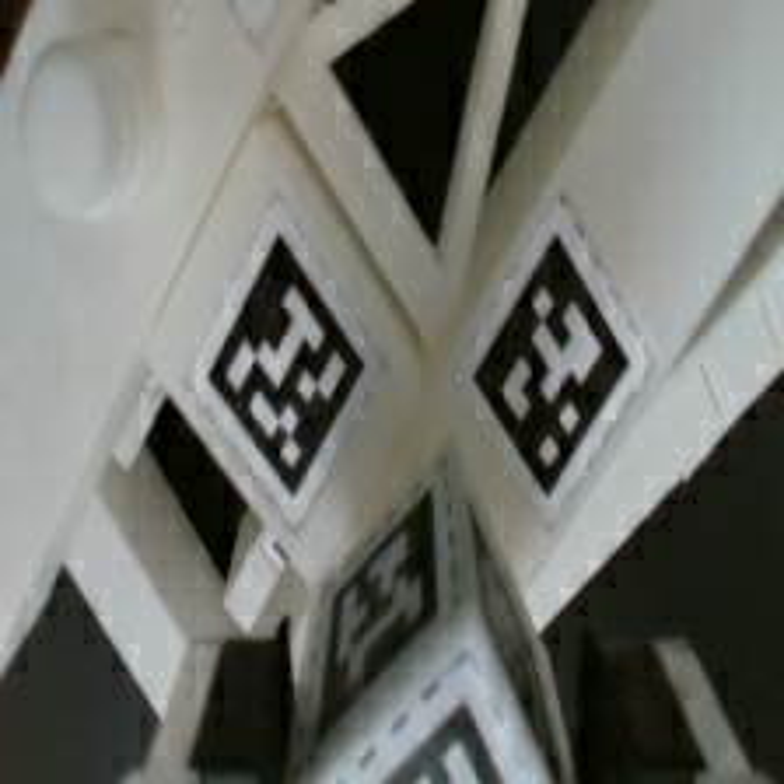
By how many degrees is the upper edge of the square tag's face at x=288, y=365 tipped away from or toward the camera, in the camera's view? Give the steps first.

Normal (right, down, forward): x=0.00, y=0.33, z=-0.95
Result: toward the camera by 18°

